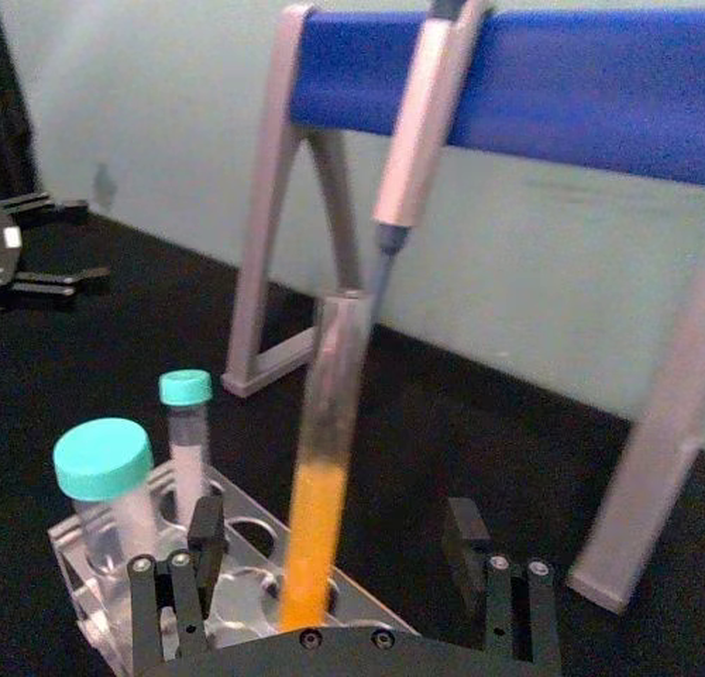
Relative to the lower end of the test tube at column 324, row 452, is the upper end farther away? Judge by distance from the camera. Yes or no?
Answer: no
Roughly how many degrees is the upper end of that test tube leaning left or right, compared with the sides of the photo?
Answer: right by 8°
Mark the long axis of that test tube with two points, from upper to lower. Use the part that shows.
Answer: column 347, row 289 and column 298, row 633
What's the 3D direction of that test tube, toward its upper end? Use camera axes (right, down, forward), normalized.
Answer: [0.14, -0.95, -0.27]
